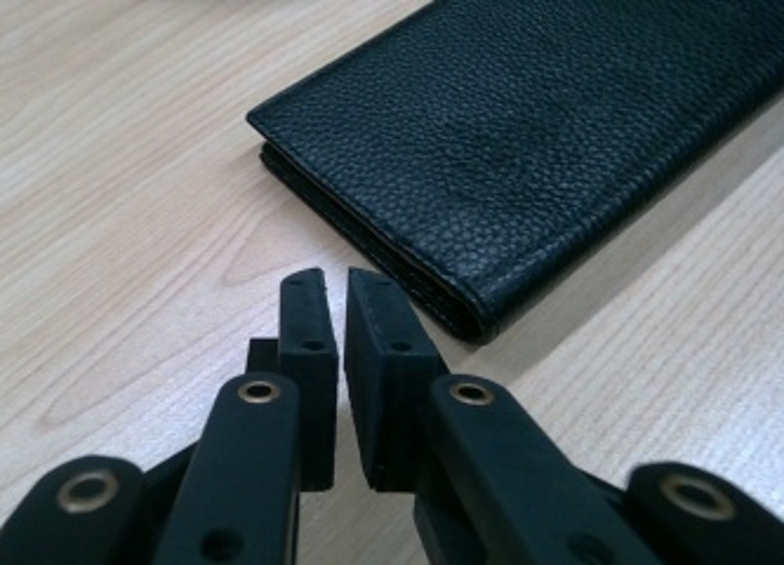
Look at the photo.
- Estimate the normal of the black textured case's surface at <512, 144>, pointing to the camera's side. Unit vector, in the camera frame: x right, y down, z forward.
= [0.02, -0.53, -0.85]
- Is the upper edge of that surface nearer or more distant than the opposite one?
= more distant
